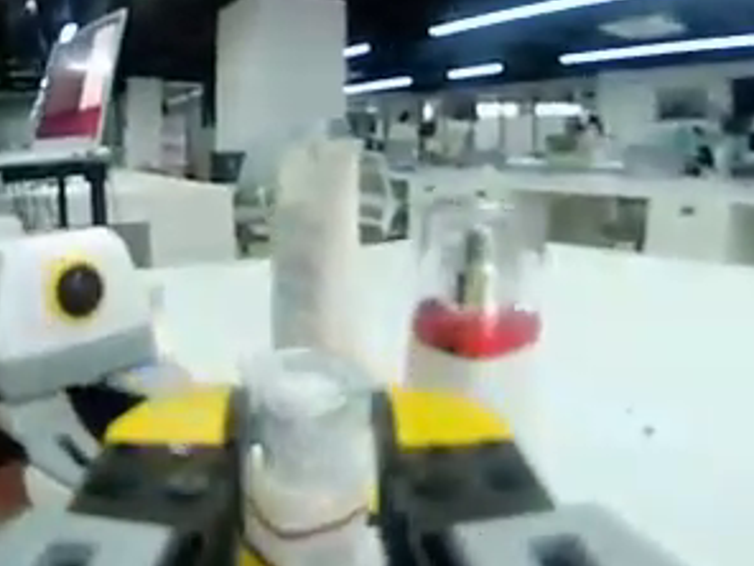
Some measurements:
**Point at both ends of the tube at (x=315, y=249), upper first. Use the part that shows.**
(x=317, y=136) and (x=313, y=362)

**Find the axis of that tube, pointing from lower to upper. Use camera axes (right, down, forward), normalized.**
(0.03, -0.99, -0.17)

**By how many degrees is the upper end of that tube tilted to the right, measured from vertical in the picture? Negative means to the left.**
1

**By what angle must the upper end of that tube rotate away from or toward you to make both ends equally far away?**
Turn it 7° away from me

